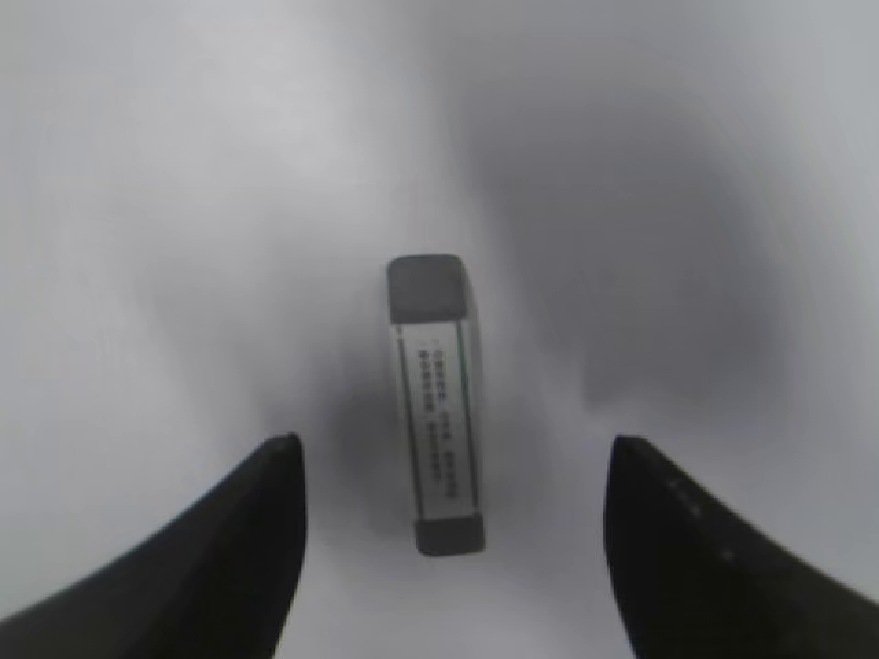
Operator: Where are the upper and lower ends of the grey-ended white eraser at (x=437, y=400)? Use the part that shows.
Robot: (x=423, y=255) and (x=452, y=555)
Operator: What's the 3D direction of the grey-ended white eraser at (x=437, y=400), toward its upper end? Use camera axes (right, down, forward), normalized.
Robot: x=-0.09, y=-0.94, z=-0.32
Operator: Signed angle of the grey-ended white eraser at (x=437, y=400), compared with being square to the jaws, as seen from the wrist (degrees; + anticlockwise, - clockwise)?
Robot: 6
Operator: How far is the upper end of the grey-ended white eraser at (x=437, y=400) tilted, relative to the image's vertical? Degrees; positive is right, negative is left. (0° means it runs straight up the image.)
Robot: -6
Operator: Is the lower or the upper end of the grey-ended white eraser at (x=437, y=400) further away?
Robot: Lower
